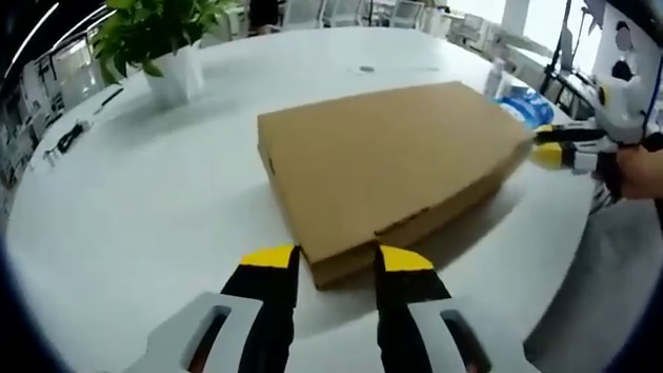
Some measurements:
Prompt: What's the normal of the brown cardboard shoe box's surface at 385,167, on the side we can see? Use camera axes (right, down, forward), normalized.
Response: (0.14, -0.53, -0.84)

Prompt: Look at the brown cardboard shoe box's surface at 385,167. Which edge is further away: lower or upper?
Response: the upper edge

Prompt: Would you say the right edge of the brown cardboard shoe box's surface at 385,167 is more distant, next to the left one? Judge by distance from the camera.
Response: yes

